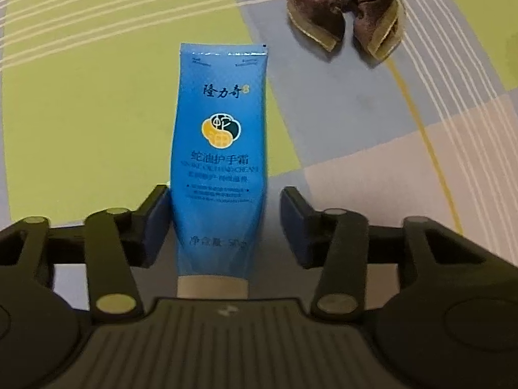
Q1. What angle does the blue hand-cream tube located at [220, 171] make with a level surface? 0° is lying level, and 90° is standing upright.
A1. 2°.

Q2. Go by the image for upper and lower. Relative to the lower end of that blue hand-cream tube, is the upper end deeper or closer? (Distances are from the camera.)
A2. Deeper.

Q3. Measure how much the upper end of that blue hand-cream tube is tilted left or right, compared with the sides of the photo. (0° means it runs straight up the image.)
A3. Right by 2°.

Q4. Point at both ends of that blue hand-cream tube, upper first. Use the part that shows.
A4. [225, 43] and [216, 298]

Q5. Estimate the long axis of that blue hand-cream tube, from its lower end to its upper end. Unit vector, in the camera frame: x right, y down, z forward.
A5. [0.01, -1.00, 0.09]

